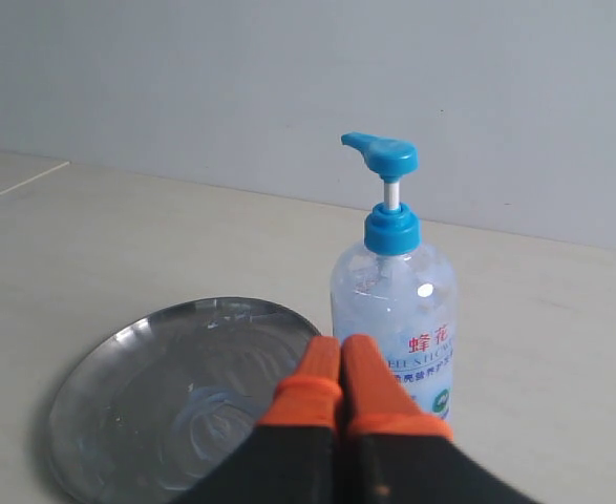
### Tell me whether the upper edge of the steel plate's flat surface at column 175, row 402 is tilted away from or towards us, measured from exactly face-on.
Away

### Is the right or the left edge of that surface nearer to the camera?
Right

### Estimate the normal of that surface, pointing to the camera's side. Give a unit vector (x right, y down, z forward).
(-0.08, -0.82, -0.56)

